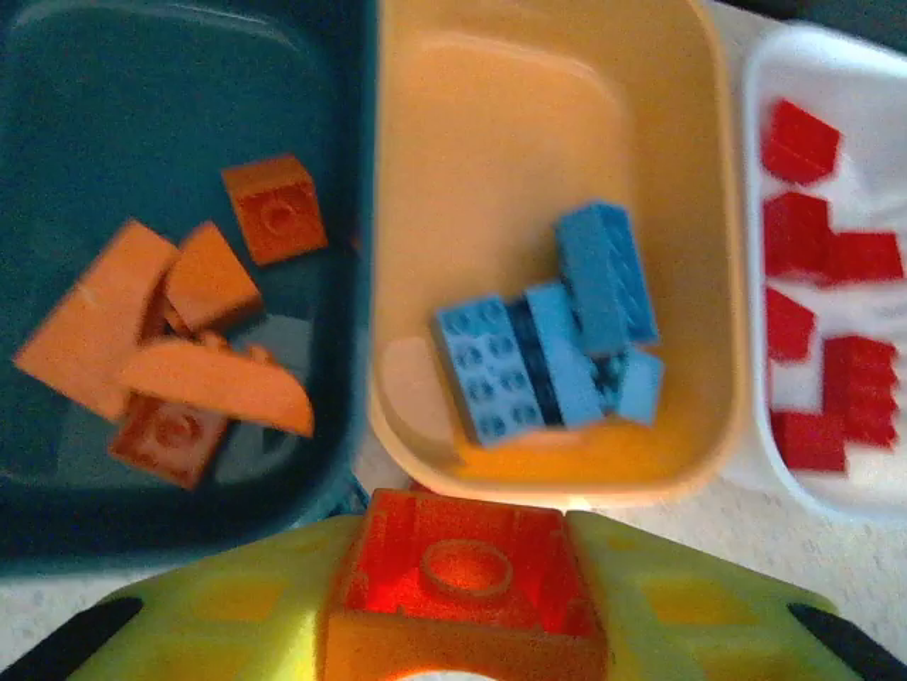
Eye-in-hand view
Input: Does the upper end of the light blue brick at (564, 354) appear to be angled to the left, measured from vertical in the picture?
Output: Yes
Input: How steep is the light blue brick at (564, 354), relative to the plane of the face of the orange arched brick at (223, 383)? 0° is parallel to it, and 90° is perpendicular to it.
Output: 3 degrees
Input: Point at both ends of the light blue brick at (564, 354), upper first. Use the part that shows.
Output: (542, 284) and (586, 425)
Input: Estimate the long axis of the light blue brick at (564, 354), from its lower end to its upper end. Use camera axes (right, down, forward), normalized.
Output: [-0.29, -0.96, 0.05]
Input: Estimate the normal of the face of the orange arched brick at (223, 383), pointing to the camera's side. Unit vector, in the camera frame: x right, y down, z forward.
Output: [0.26, -0.18, -0.95]
